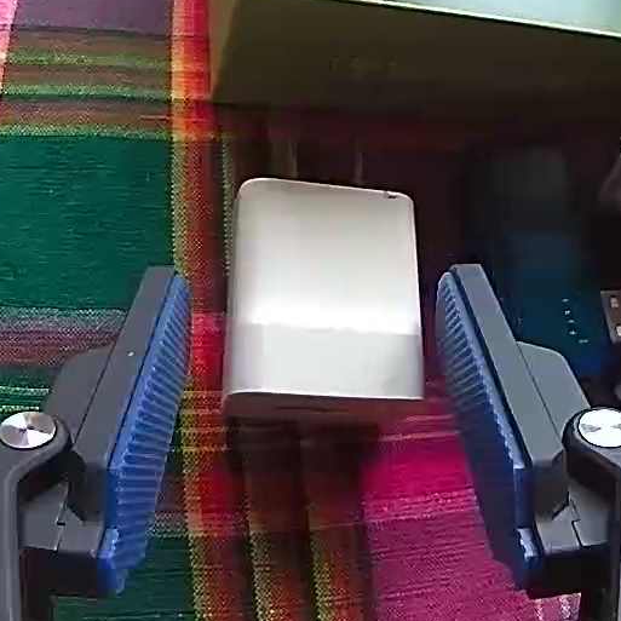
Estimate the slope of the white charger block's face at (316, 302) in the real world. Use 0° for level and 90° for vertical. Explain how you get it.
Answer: Normal (right, down, forward): x=0.21, y=-0.35, z=-0.91
Up: x=0.25, y=-0.32, z=-0.91
Result: 3 degrees
